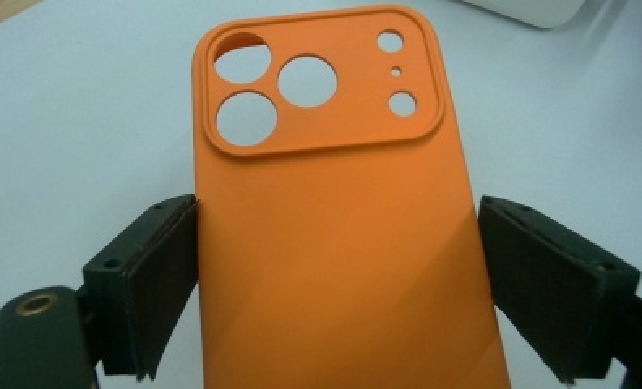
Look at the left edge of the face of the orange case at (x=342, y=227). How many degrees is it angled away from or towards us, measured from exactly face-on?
Towards us by 6°.
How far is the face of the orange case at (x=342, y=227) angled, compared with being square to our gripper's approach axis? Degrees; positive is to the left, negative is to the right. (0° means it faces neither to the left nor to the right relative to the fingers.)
1
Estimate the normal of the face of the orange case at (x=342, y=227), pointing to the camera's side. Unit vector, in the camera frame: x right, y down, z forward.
[0.04, -0.17, -0.98]
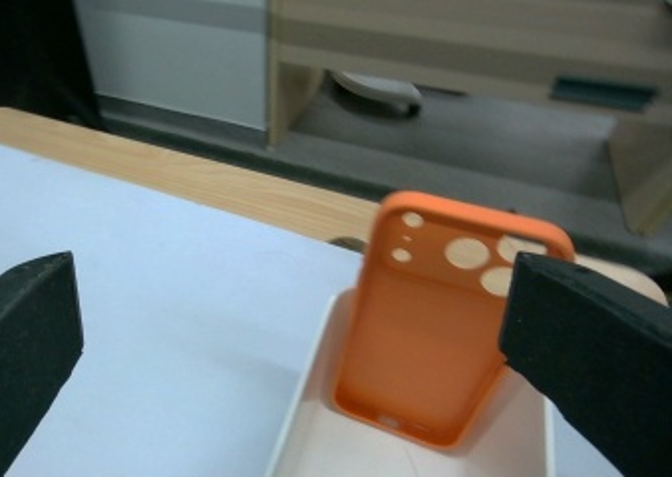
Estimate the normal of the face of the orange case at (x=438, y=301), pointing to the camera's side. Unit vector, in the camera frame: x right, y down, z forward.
[-0.20, 0.62, -0.76]
